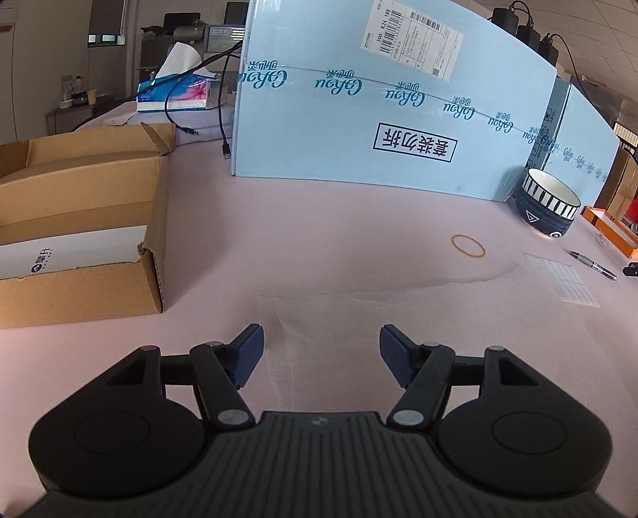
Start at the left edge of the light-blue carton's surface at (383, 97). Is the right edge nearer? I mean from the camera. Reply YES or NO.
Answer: NO
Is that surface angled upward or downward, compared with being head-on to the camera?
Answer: down
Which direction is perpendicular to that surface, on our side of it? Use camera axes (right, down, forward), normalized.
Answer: (0.21, 0.63, -0.74)
